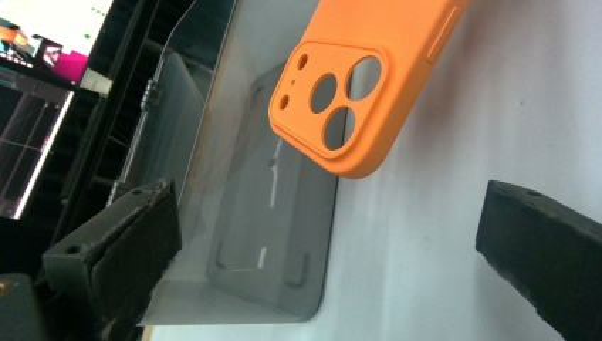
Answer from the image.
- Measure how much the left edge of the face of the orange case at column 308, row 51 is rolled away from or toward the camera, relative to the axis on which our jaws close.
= 46° away
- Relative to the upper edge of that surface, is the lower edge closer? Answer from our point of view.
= Yes
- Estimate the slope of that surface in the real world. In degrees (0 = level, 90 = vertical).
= 1°
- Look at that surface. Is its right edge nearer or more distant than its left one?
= Nearer
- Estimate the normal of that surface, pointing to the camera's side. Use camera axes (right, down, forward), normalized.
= (-0.72, -0.27, -0.64)
